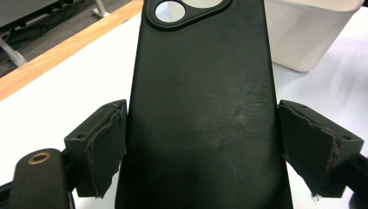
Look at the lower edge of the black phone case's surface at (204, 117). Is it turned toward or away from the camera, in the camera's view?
toward
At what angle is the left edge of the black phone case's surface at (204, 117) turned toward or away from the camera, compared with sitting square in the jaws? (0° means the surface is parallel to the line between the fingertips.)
away by 2 degrees
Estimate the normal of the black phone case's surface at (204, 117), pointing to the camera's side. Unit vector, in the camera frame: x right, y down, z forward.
x=-0.03, y=-0.32, z=-0.95
